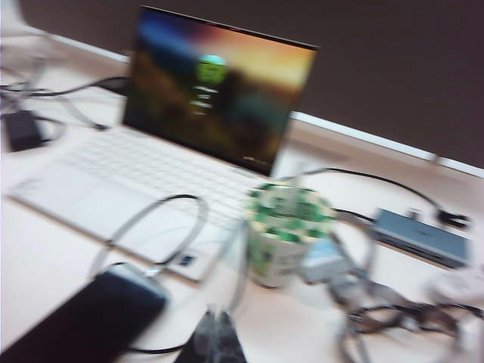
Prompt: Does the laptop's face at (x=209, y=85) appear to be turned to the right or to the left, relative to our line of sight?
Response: Left.

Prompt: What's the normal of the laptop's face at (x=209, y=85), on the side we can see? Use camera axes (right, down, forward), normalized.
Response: x=-0.37, y=0.18, z=-0.91

